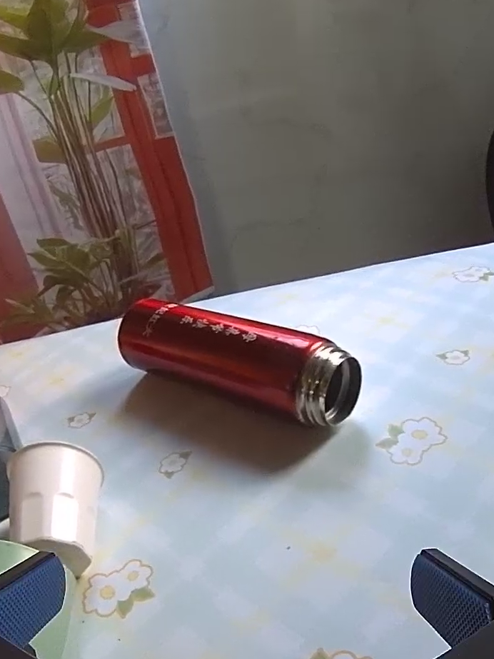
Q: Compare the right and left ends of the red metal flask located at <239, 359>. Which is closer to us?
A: the right end
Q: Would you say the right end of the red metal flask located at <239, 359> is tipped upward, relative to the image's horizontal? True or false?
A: false
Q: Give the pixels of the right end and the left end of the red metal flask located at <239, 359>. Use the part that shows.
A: <357, 398> and <121, 322>
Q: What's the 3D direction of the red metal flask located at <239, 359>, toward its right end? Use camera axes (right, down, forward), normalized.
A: [0.76, 0.21, -0.61]
